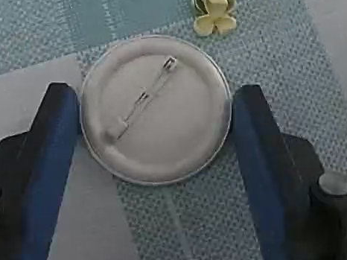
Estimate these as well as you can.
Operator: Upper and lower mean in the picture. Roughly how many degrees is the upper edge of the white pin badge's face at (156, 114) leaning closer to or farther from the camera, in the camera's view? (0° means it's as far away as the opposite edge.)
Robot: 6° farther
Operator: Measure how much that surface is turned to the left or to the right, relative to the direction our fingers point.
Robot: 0°
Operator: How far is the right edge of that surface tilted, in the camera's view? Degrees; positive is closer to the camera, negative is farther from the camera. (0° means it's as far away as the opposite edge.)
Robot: -1
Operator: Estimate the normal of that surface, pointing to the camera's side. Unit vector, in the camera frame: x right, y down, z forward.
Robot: (0.05, -0.07, -1.00)
